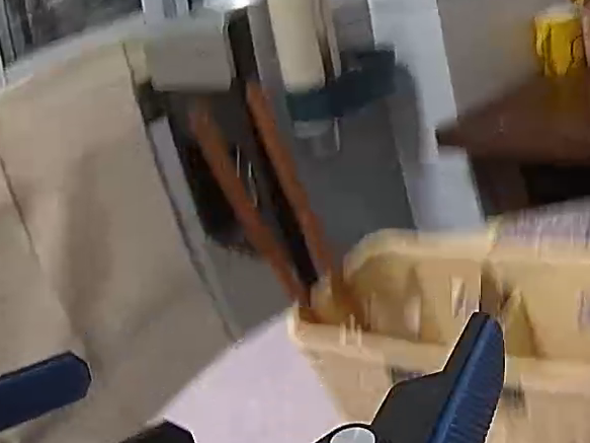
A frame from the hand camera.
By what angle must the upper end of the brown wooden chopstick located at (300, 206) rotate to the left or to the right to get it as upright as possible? turn it 6 degrees right
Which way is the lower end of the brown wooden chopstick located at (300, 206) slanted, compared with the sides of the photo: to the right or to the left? right
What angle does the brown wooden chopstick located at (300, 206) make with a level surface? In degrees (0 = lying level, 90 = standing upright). 72 degrees
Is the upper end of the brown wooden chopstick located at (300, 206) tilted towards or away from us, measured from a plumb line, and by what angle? 17 degrees away
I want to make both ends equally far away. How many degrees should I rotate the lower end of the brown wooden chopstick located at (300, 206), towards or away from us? turn it 3 degrees towards us
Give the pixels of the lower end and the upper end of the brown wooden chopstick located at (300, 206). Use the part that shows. (360, 327) and (250, 81)
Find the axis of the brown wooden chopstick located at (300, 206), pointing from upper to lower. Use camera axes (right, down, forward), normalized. [0.43, 0.90, 0.07]
